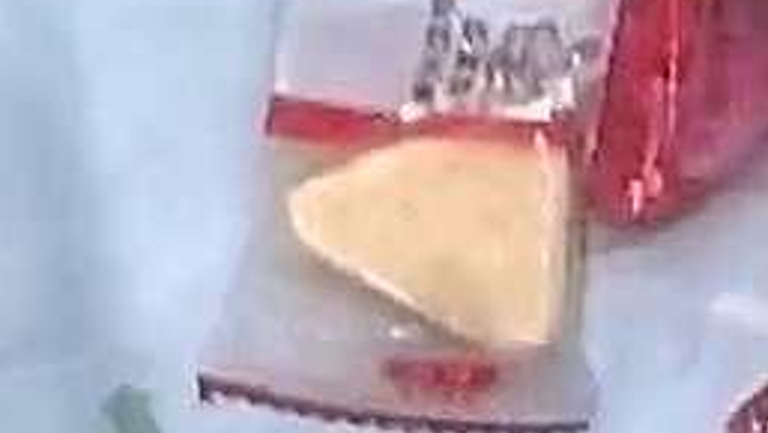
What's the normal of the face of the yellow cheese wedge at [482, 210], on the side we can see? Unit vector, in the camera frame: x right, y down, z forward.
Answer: x=-0.07, y=-0.15, z=-0.99
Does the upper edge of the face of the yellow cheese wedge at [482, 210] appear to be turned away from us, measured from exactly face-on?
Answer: Yep.
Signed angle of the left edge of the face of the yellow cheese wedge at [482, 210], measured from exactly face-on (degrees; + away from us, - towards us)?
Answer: 2
